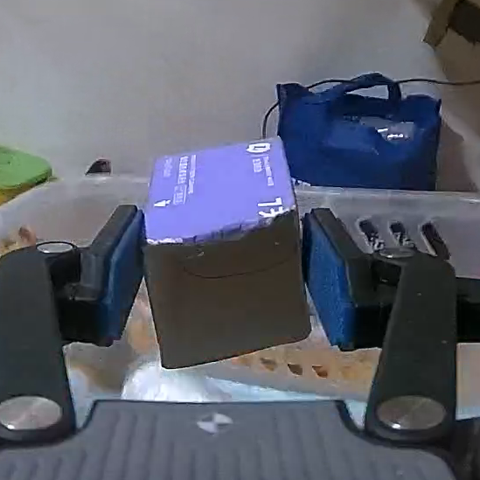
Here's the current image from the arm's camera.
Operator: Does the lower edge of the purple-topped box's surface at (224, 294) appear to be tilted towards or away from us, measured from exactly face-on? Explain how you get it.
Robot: Normal (right, down, forward): x=0.05, y=0.35, z=-0.93
Result: away from us
